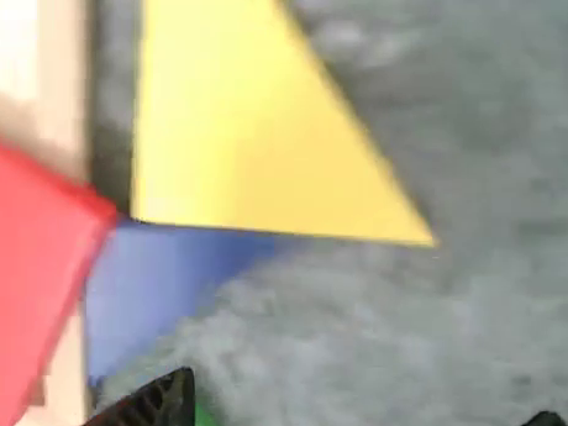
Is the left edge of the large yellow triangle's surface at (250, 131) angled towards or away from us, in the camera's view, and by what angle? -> Towards us by 1 degree
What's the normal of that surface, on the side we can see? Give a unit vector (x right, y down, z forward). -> (0.07, 0.27, -0.96)
